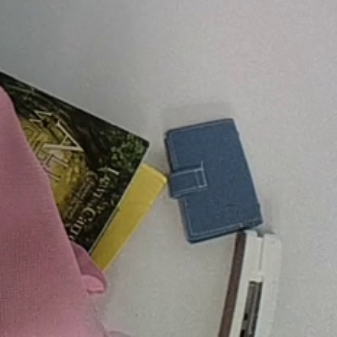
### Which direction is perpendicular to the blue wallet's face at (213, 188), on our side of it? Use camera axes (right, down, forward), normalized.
x=0.14, y=-0.35, z=-0.93

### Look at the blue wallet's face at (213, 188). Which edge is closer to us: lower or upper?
lower

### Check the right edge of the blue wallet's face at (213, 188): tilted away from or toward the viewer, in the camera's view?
away

